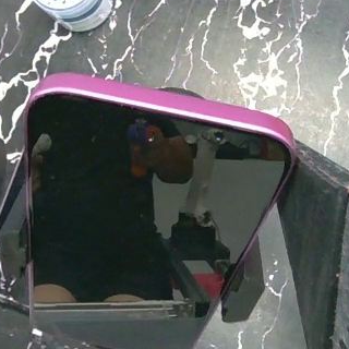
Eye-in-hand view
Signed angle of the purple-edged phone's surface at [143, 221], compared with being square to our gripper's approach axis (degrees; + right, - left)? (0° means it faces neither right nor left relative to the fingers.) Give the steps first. Normal (right, down, forward): x=-0.05, y=0.73, z=-0.68
Fingers: x=-0.03, y=-0.86, z=0.50
Result: -5
